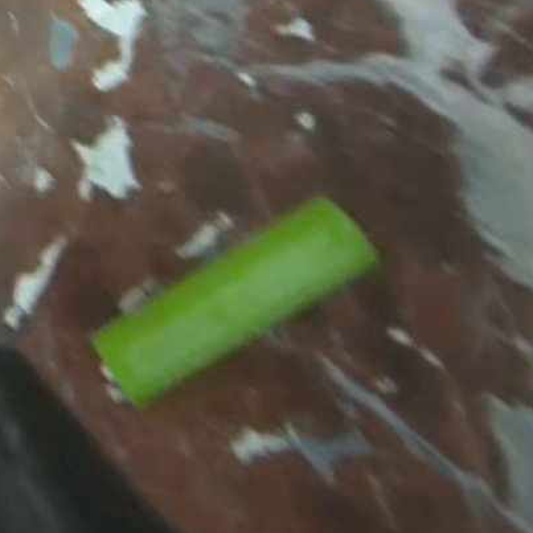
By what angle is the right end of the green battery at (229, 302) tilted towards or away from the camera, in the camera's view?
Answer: 1° away from the camera
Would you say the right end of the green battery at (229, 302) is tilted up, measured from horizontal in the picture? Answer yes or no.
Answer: yes
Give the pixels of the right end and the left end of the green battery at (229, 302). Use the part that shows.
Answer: (354, 223) and (111, 378)
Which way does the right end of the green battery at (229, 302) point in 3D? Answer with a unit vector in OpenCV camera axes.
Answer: x=0.80, y=-0.60, z=0.06
